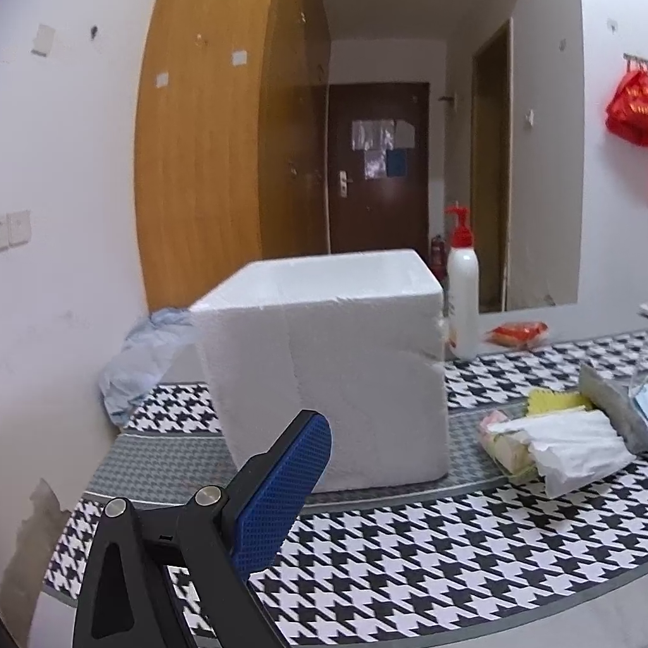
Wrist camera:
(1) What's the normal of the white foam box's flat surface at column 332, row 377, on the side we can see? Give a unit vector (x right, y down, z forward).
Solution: (-0.09, 0.34, -0.94)
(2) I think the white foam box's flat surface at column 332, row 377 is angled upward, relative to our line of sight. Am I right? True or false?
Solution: false
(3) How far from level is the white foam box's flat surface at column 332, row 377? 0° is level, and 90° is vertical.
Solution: 90°
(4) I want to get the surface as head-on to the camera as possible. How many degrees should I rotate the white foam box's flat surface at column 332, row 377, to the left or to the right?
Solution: turn it 4° right
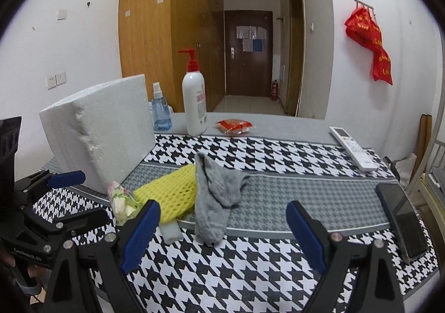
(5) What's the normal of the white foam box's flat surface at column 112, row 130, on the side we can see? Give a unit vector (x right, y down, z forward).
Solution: (0.98, 0.09, -0.17)
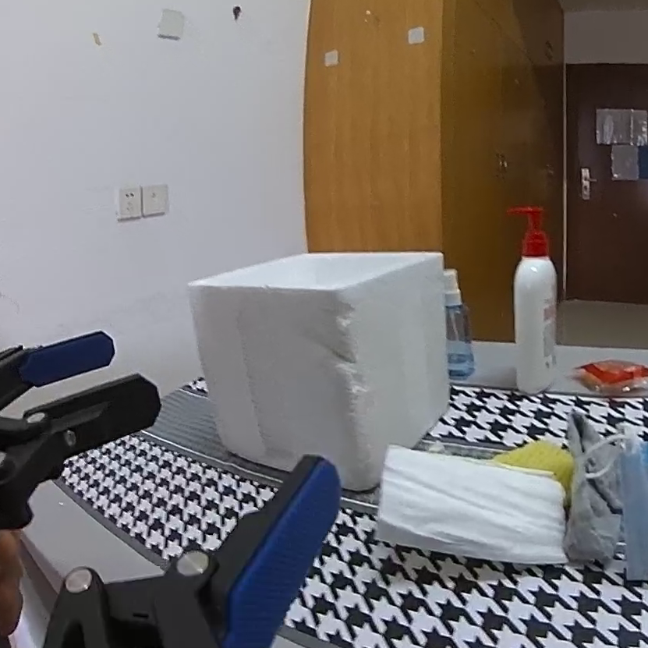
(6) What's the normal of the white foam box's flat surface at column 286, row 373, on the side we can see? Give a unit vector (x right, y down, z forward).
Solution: (-0.59, 0.27, -0.76)
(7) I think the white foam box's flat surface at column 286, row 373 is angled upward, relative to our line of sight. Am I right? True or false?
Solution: false
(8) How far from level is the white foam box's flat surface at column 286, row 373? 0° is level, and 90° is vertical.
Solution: 89°
